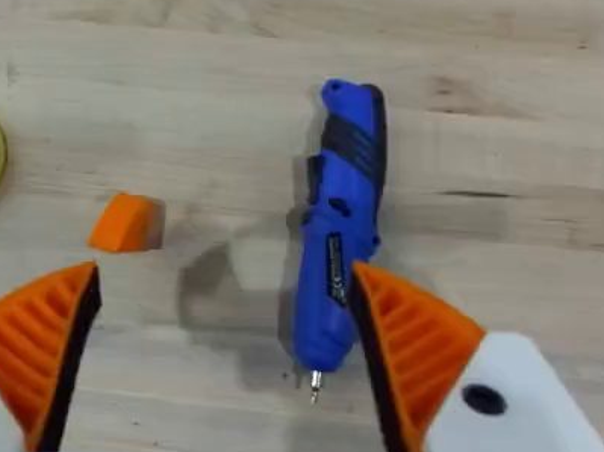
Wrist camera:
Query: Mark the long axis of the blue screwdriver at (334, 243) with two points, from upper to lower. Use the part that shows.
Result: (361, 81) and (308, 402)
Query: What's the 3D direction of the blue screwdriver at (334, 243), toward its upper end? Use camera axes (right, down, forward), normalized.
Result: [0.16, -0.98, 0.09]
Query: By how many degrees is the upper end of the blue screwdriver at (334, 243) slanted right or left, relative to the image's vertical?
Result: right by 9°
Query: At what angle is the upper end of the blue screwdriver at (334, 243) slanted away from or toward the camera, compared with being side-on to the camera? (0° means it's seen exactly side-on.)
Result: away from the camera by 4°
